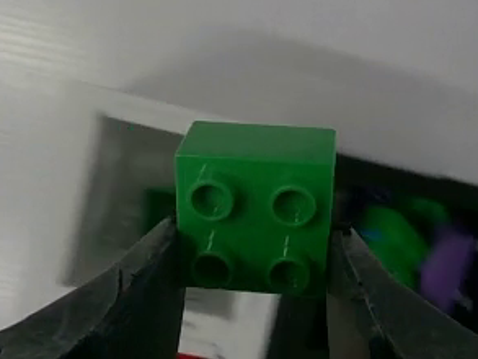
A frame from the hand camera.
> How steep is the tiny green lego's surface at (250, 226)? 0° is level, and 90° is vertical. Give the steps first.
Normal (right, down, forward): [-0.10, 0.36, -0.93]
Up: [0.03, 0.10, -0.99]
Result: 17 degrees
